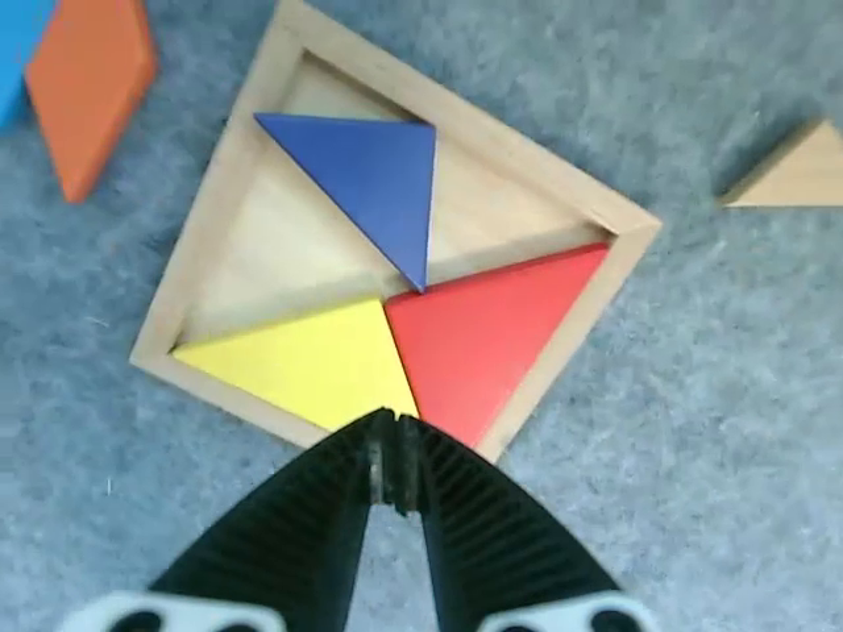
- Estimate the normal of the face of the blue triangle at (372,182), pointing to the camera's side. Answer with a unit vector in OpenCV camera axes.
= (-0.03, 0.33, -0.94)
